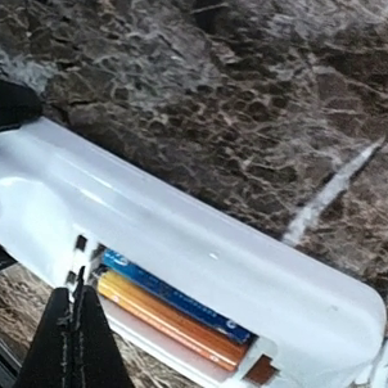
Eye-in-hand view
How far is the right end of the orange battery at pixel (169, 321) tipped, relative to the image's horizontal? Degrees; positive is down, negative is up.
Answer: 30
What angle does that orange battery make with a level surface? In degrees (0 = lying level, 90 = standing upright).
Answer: 0 degrees.
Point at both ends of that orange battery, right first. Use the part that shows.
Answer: (241, 360) and (100, 278)
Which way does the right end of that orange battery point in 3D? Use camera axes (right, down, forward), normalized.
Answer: (0.88, 0.45, -0.18)
